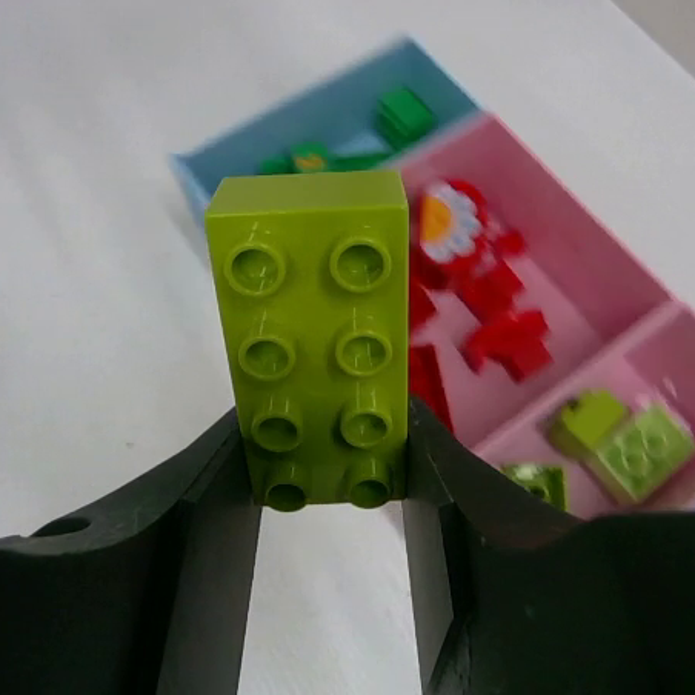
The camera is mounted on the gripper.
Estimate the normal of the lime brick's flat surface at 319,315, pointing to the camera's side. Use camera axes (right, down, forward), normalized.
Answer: [0.05, 0.47, -0.88]
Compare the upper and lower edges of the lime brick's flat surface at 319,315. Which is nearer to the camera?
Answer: upper
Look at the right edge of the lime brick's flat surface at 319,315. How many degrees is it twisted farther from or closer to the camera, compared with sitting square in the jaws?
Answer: 4° farther
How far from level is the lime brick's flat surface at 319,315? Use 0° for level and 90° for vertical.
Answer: 49°
